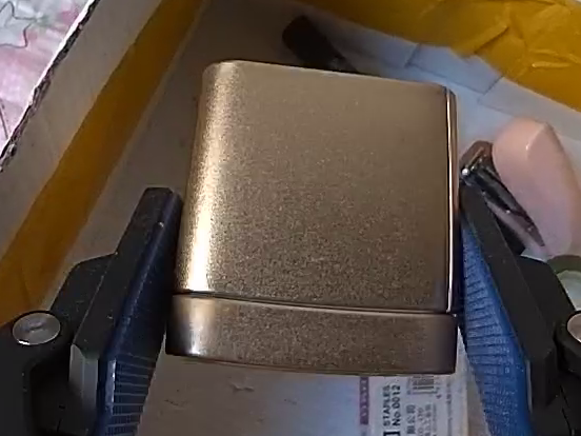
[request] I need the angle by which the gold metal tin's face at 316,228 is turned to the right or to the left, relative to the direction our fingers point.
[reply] 3 degrees to the right
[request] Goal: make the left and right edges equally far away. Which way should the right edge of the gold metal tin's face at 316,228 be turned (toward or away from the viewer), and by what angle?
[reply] turn it 4 degrees toward the viewer
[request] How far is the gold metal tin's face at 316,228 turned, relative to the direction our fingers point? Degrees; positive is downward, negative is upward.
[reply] -42
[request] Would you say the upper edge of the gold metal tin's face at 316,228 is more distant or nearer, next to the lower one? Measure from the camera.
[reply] more distant
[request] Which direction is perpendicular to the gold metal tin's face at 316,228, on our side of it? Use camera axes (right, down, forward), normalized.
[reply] (0.02, -0.18, -0.98)
